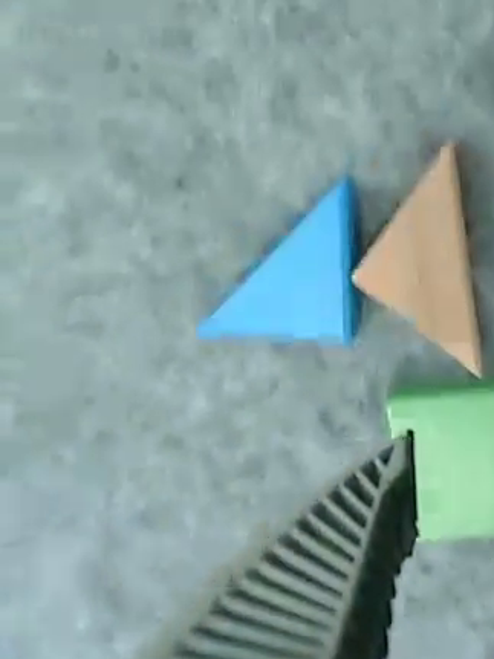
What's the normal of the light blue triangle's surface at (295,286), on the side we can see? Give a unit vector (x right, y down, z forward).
x=-0.38, y=0.21, z=-0.90
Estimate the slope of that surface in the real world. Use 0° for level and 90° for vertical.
0°
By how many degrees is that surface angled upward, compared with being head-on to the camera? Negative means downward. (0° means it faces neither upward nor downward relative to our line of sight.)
-9
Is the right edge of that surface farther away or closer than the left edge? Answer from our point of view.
Closer
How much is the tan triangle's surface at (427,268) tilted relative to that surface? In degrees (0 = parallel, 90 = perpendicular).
1°
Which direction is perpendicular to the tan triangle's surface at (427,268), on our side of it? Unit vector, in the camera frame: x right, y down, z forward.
x=-0.36, y=0.20, z=-0.91
